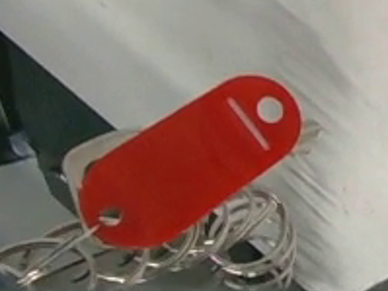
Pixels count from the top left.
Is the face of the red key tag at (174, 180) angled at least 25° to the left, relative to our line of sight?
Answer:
no
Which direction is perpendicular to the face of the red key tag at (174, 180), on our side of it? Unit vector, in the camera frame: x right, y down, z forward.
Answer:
(0.25, 0.01, -0.97)
